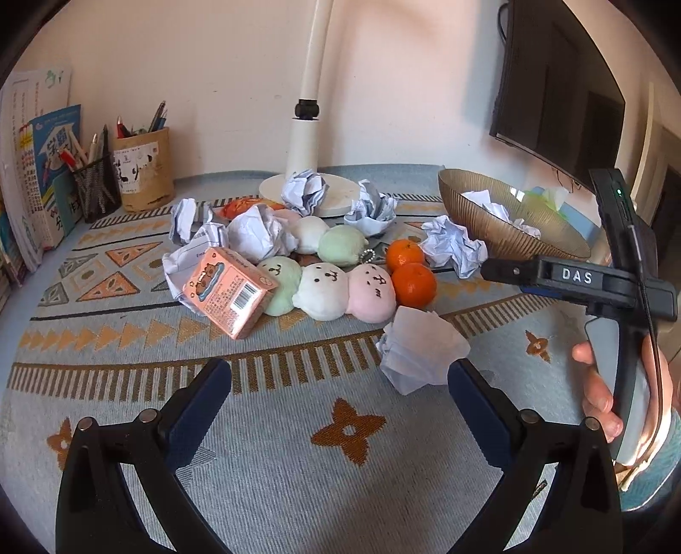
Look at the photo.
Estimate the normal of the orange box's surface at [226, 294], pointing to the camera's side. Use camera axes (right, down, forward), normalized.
x=-0.05, y=-0.16, z=-0.98
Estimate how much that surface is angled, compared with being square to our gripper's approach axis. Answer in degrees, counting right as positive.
-5
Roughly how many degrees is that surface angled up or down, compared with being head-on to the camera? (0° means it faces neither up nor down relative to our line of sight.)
7 degrees up
